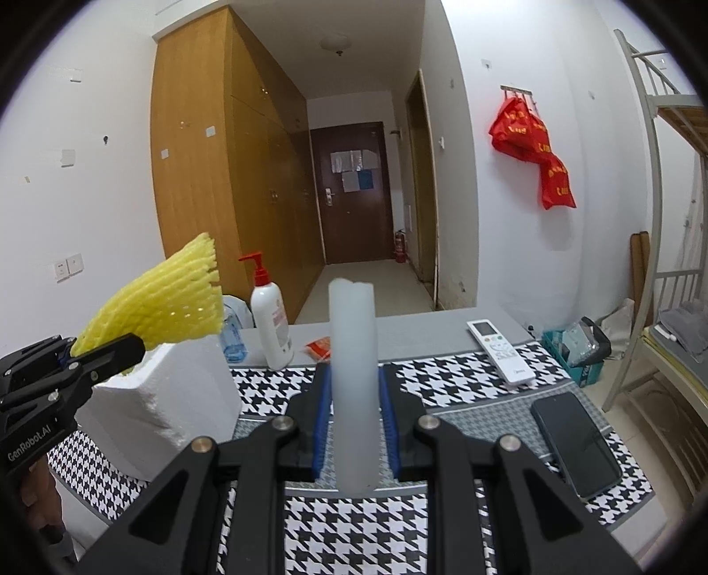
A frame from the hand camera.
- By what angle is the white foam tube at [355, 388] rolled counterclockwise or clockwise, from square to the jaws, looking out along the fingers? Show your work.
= Ends: upper [352, 278]; lower [357, 497]
Axis, lower to upper (right, down, forward): x=-0.02, y=-0.95, z=0.32
Fingers: x=0.00, y=-0.21, z=0.98
Result: 2 degrees counterclockwise
